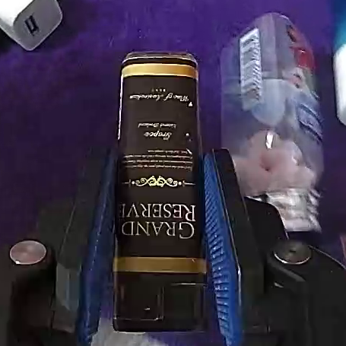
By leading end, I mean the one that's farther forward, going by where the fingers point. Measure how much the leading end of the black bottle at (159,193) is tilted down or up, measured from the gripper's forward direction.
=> 41° up.
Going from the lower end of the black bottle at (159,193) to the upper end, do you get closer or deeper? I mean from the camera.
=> Deeper.
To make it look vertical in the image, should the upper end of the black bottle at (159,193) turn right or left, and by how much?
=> 0°.
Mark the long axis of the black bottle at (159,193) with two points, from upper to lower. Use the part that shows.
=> (159,53) and (158,332)
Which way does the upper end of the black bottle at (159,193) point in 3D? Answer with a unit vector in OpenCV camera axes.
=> [-0.01, -0.95, 0.32]
